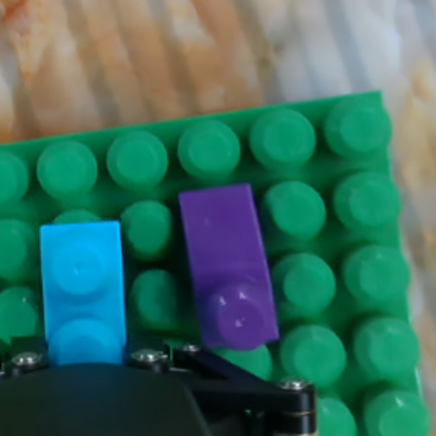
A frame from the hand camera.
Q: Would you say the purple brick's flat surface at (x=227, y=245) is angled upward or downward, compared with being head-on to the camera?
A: upward
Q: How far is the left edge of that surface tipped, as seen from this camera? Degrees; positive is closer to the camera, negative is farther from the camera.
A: 1
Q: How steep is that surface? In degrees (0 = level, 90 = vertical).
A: 23 degrees
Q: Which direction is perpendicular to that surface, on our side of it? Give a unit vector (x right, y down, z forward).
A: (0.00, -0.31, -0.95)
